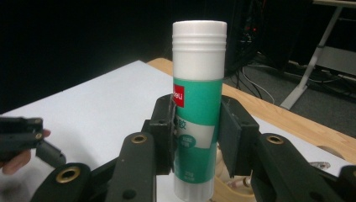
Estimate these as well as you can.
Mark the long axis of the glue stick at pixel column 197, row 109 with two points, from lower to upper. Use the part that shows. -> column 192, row 201 and column 200, row 20
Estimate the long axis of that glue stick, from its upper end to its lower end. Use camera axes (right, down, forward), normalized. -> x=-0.02, y=0.97, z=0.26
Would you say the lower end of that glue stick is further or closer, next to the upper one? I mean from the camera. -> further
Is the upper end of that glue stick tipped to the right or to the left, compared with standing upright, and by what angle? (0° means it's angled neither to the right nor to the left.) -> left by 5°
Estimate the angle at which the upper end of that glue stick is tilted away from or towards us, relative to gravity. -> away by 23°
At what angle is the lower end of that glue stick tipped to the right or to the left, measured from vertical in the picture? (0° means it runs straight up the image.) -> left by 3°
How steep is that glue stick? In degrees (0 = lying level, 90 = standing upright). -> 67°
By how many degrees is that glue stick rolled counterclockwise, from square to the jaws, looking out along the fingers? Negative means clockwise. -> 0
